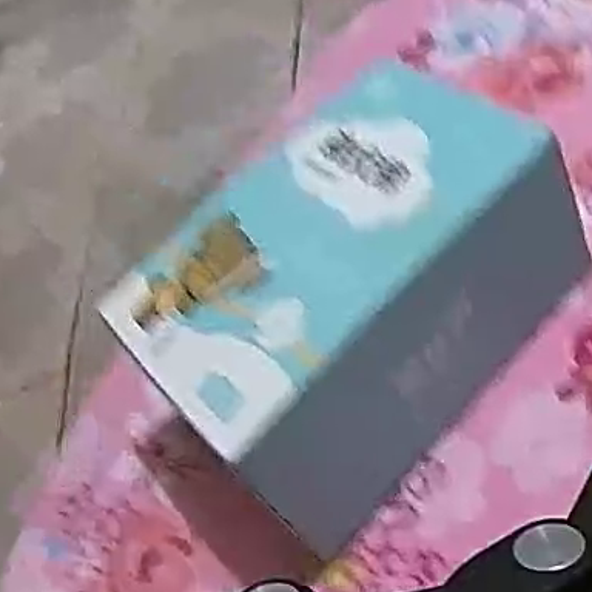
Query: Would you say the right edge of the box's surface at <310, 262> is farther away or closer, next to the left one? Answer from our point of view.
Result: closer
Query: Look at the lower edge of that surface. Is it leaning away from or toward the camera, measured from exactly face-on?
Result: toward the camera
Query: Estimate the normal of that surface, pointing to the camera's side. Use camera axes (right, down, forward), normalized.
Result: [-0.41, -0.62, -0.67]
